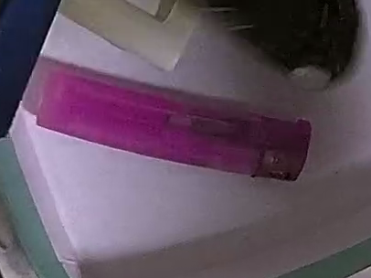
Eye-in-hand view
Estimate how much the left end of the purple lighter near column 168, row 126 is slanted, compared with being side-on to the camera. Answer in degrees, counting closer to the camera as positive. 5
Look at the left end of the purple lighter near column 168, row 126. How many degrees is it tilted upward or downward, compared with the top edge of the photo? 13 deg up
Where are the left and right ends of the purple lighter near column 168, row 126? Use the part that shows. column 31, row 86 and column 307, row 152
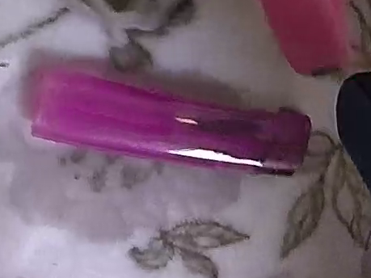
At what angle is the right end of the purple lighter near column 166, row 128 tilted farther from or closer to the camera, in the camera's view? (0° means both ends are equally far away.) 19 deg farther
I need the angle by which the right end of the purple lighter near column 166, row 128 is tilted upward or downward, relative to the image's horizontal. 12 deg down
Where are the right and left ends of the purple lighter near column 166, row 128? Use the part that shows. column 306, row 154 and column 29, row 93
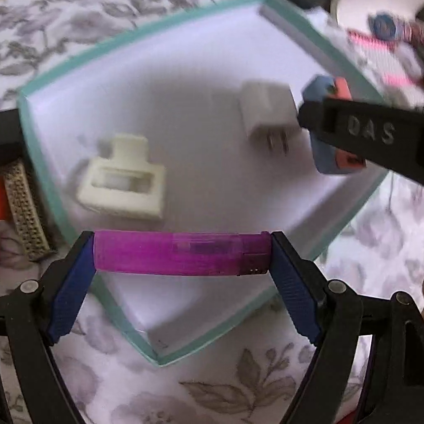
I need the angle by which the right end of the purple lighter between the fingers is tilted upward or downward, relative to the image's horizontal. 2 deg down
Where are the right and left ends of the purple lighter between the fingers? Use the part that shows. column 271, row 254 and column 93, row 249
